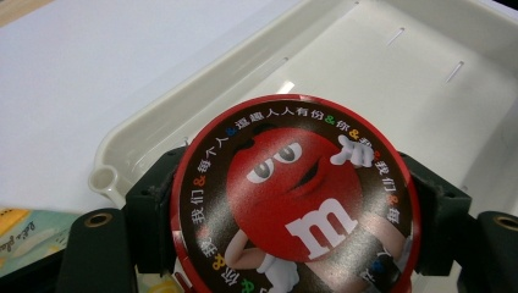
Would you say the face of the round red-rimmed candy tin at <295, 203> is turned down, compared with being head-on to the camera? no
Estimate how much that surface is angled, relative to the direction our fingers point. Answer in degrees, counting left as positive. -3
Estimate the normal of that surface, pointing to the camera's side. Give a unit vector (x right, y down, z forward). (0.04, -0.36, -0.93)
